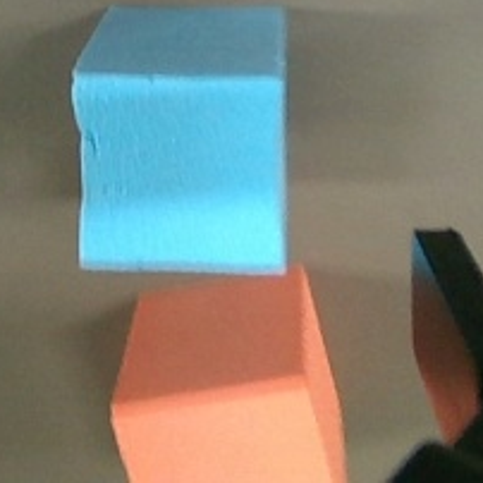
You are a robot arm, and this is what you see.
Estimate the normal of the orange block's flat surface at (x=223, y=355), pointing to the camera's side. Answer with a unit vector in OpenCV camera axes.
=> (-0.23, -0.83, -0.51)
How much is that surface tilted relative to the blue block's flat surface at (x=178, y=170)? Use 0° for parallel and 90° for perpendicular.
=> 85 degrees
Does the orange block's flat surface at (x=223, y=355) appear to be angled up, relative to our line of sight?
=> yes
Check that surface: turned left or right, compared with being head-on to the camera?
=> left
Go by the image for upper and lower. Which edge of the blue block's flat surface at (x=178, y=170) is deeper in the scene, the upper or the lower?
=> the lower edge
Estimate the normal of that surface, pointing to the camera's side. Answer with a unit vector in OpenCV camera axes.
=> (-0.05, 0.46, -0.89)
